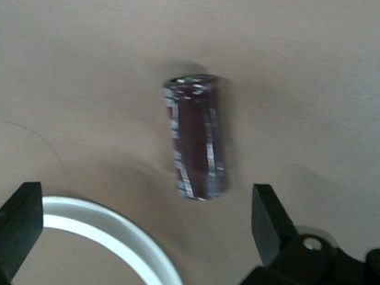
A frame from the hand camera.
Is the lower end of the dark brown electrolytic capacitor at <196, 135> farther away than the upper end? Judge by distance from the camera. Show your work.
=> Ends: lower <206, 199>; upper <187, 75>
Axis, upper to lower (right, down, forward): (0.14, 0.94, 0.31)
Result: yes
